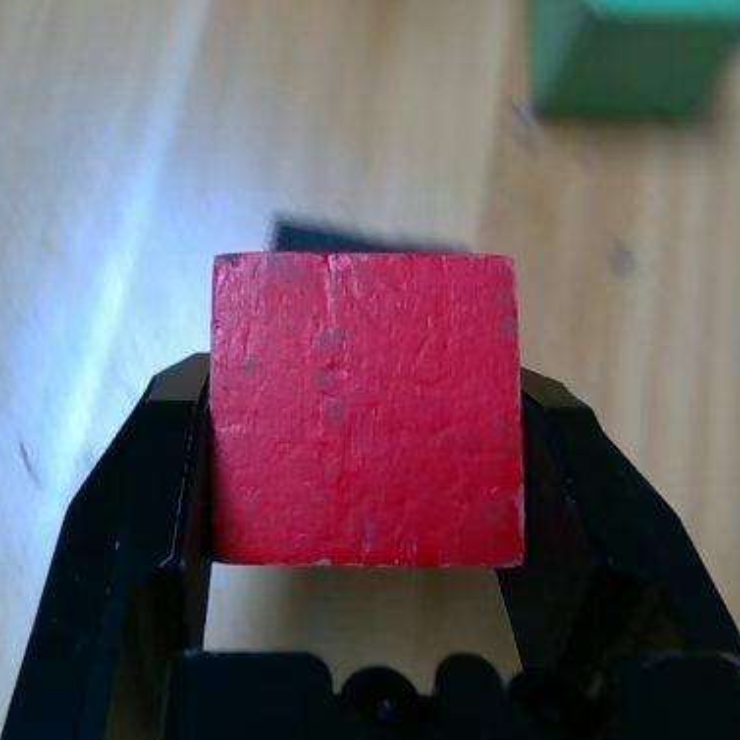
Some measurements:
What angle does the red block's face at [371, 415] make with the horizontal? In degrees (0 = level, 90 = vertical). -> 5°
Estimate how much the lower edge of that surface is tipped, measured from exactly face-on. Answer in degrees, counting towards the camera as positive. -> 5
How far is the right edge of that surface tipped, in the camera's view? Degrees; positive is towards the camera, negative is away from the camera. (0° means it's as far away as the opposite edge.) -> -4
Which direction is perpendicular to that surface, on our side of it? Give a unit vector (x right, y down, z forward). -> x=0.07, y=-0.14, z=-0.99
